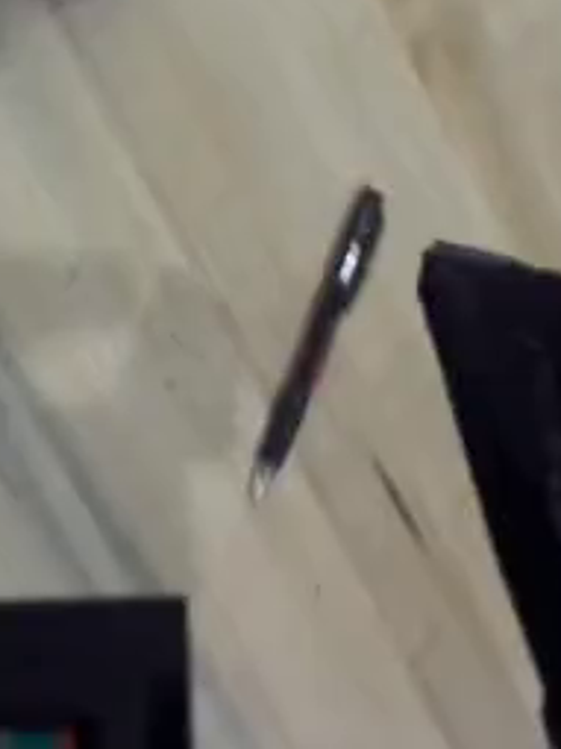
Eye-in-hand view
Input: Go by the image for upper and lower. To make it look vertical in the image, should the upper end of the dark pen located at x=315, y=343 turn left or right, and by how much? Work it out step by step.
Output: Ends: upper x=376, y=190; lower x=253, y=500
Result: Turn it 22° left.
